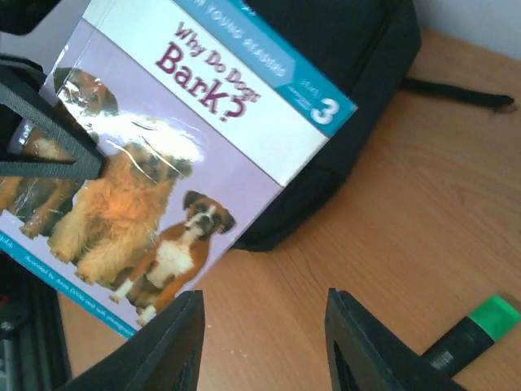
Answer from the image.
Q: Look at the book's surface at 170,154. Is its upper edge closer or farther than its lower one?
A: closer
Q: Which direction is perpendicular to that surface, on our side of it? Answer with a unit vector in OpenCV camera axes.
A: [-0.03, 0.28, -0.96]
